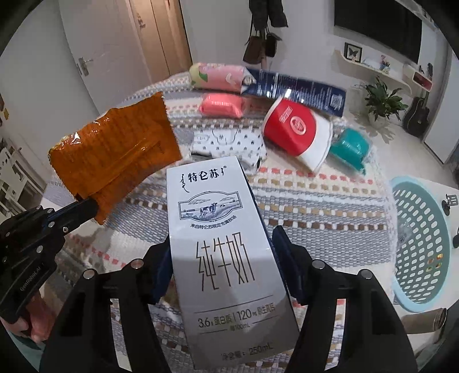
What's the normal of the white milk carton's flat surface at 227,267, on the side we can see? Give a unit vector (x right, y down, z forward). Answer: x=-0.04, y=-0.59, z=-0.81
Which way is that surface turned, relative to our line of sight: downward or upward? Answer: up
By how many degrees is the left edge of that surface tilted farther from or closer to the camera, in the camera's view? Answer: farther by 3°
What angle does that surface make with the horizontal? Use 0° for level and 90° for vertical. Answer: 5°
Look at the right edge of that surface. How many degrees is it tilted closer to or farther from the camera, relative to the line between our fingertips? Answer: closer by 3°
